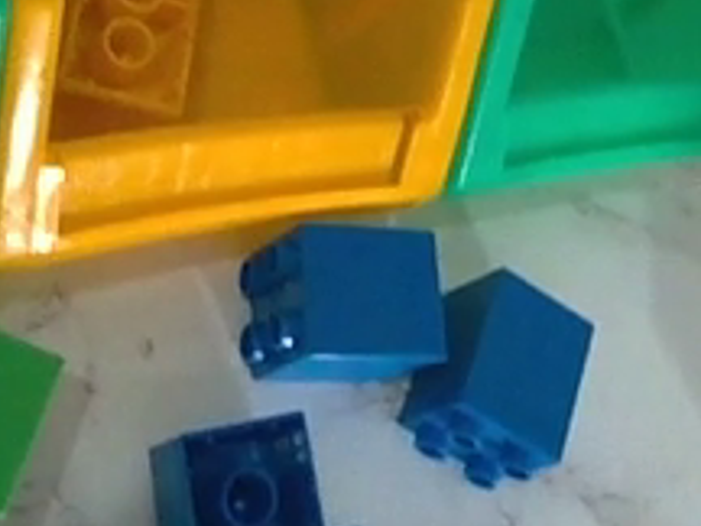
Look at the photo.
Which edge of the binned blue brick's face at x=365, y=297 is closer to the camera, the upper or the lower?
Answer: lower
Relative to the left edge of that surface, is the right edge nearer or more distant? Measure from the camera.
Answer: more distant
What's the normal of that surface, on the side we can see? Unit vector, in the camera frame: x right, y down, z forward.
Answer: (0.46, -0.22, -0.86)
